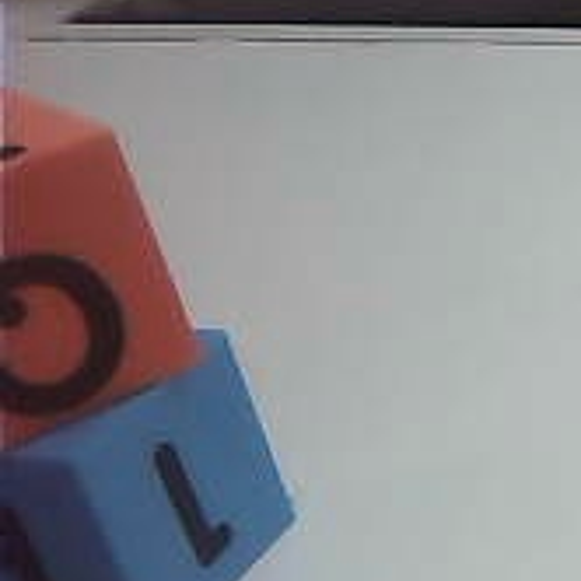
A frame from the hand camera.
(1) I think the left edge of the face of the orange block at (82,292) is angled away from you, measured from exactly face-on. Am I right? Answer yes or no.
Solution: no
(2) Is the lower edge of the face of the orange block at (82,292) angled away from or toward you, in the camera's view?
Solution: away
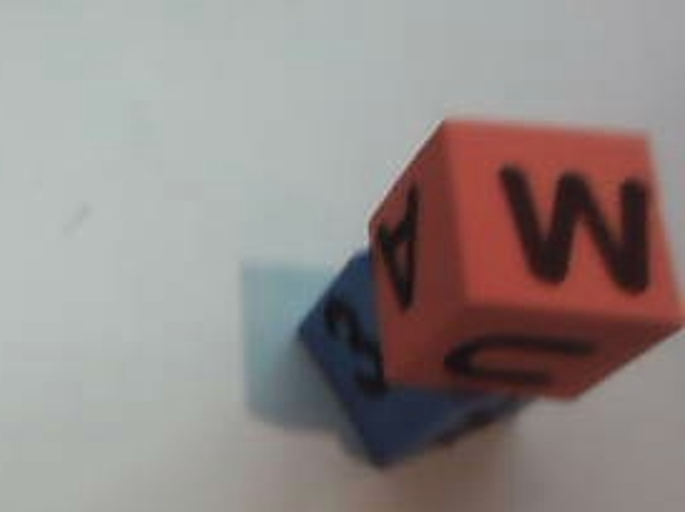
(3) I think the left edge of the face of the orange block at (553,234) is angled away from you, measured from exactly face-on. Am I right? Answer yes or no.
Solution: no
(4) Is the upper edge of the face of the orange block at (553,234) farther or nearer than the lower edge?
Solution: farther
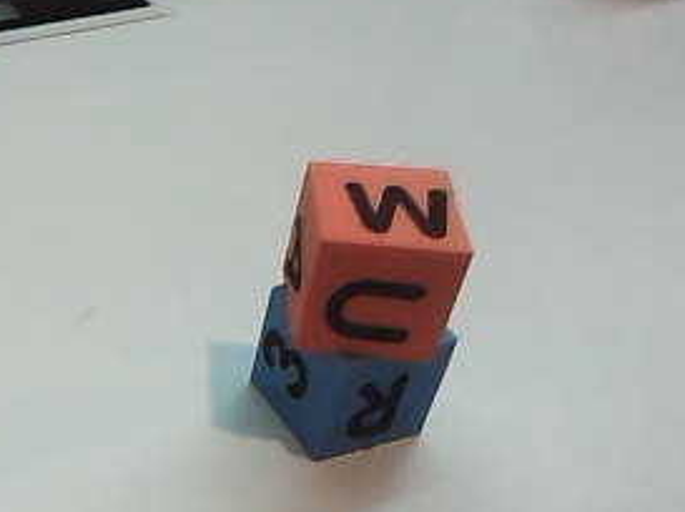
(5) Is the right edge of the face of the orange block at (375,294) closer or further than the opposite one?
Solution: further
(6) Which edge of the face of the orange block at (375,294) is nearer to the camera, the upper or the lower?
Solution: upper
